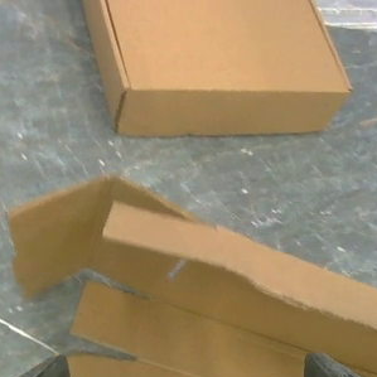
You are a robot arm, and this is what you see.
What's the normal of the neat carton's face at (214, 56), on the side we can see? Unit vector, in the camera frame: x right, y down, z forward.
x=0.30, y=-0.53, z=-0.79
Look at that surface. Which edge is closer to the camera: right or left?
The left edge.
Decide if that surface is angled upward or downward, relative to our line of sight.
Upward.
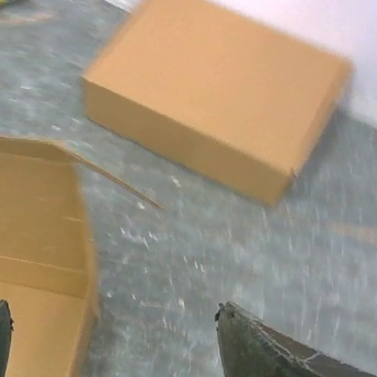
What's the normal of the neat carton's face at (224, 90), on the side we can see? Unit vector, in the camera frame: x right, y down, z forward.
x=0.14, y=-0.51, z=-0.85
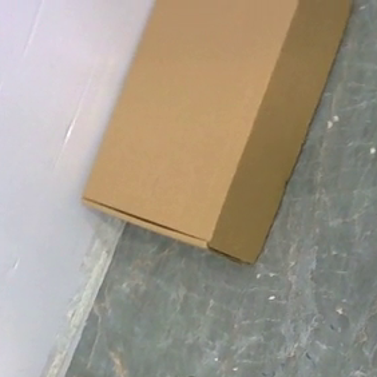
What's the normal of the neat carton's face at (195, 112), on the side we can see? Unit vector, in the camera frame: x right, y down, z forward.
x=-0.66, y=-0.33, z=-0.67
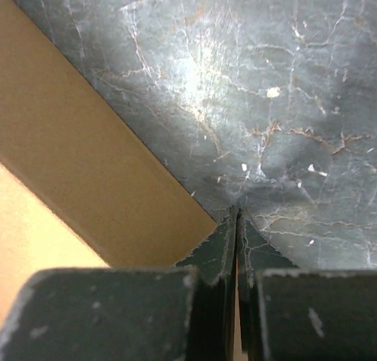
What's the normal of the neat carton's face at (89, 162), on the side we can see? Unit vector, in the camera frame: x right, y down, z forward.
x=0.65, y=-0.45, z=-0.61
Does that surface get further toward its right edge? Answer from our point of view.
Yes.
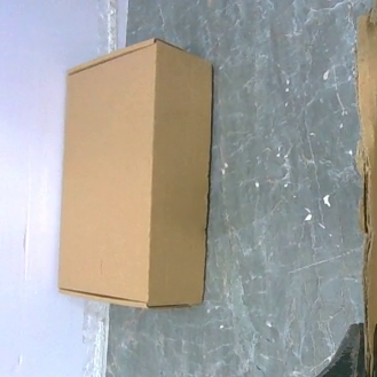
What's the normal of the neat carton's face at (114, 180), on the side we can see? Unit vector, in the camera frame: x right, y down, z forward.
x=-0.80, y=-0.13, z=-0.58
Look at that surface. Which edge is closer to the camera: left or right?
The right edge.
